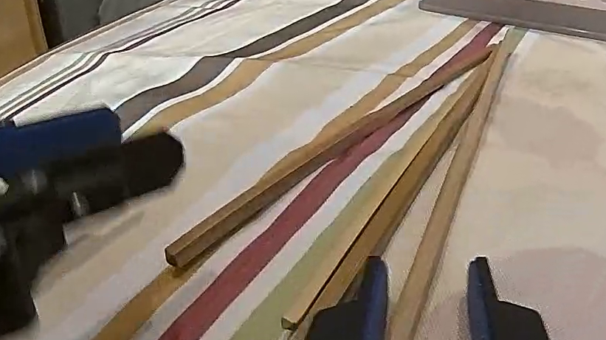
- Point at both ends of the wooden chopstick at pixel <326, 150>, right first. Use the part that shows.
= <492, 47> and <166, 260>
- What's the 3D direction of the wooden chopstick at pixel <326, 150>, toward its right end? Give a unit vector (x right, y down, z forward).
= (0.71, -0.47, 0.52)
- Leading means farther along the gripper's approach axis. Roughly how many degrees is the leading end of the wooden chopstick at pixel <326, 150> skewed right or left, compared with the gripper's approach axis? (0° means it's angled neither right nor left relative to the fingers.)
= 35 degrees right
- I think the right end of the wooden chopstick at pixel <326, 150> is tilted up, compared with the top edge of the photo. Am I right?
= Yes
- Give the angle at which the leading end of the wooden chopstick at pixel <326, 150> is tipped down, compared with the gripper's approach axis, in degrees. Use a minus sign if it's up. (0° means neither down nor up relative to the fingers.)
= -18
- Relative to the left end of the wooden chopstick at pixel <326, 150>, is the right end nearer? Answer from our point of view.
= No
